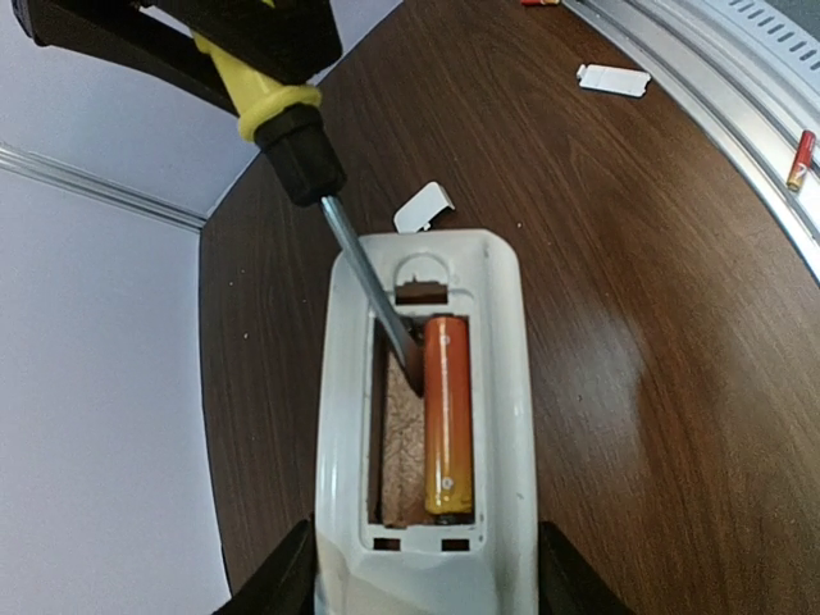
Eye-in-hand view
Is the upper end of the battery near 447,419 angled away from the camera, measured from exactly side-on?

Yes

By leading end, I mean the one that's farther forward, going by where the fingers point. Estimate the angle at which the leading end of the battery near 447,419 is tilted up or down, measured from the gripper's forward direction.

Up by 43°

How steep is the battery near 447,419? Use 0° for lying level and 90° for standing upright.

6°

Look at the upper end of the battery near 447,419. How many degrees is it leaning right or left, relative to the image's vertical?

Left by 1°

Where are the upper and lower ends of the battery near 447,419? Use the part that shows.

444,316 and 449,522

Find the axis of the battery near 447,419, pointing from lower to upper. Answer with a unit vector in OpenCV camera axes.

x=0.00, y=-0.91, z=0.42

